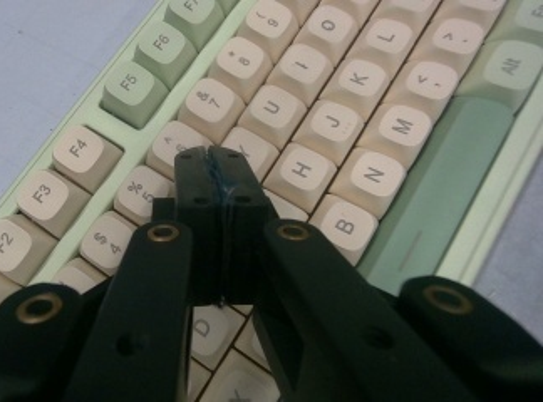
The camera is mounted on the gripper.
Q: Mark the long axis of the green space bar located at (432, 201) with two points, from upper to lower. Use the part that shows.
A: (487, 99) and (384, 290)
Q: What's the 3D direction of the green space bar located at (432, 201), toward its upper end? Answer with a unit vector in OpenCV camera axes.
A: (0.51, -0.81, 0.30)
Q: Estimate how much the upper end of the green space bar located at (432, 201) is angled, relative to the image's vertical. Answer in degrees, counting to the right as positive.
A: 28
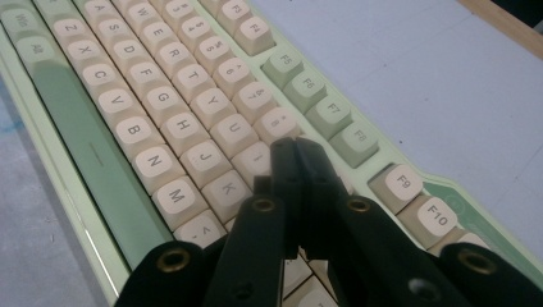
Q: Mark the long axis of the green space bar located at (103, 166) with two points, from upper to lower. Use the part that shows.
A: (46, 62) and (153, 255)
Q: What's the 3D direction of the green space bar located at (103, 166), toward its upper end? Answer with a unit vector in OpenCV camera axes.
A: (-0.60, -0.74, 0.31)
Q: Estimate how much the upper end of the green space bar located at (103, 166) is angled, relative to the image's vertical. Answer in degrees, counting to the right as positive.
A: -29
